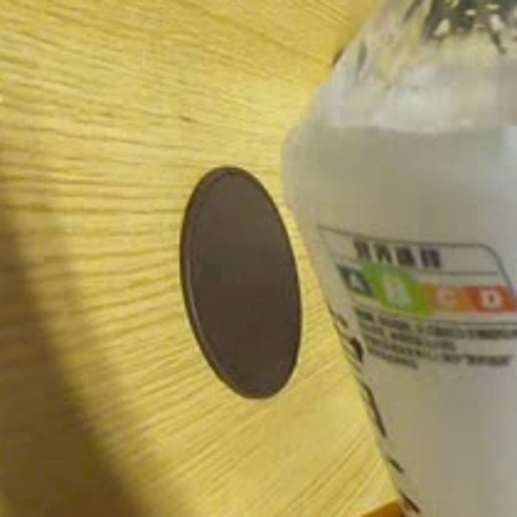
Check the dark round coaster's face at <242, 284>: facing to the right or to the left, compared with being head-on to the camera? To the right.
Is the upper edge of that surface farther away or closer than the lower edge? Farther away.
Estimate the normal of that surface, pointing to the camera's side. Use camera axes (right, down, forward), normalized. x=0.85, y=-0.13, z=-0.51
